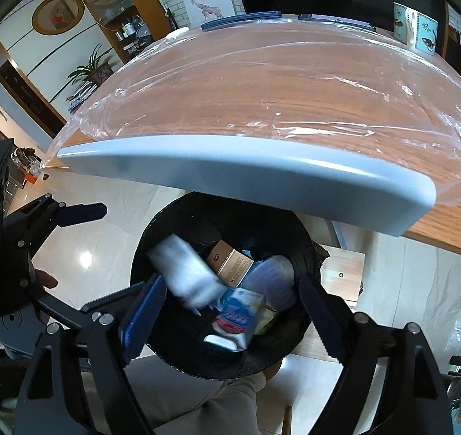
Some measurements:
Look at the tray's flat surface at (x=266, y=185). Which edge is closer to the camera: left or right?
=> the right edge
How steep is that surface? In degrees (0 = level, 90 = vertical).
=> 88°
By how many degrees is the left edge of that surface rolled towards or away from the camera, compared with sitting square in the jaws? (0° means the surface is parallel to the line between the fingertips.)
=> away from the camera by 20°
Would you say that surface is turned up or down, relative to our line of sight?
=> down
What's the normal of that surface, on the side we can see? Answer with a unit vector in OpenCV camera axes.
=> (-0.35, 0.86, -0.36)
